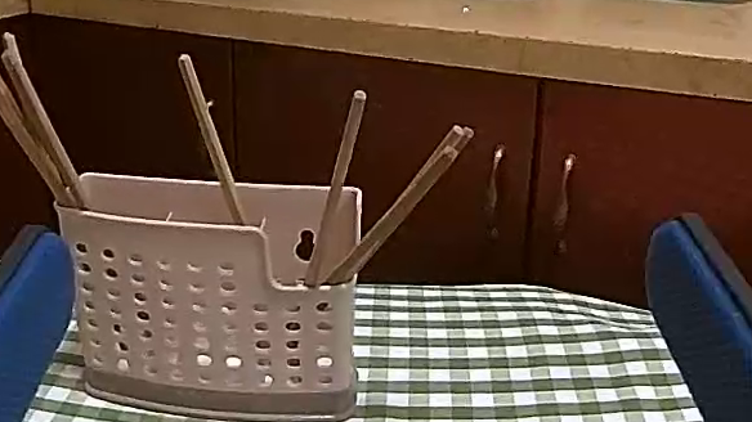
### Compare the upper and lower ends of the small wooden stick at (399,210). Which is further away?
lower

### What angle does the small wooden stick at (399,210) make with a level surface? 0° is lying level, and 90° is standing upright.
55°

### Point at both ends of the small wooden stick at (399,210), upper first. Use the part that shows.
(469,128) and (328,292)

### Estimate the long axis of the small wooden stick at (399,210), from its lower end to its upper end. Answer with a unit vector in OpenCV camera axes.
(0.49, -0.60, -0.64)

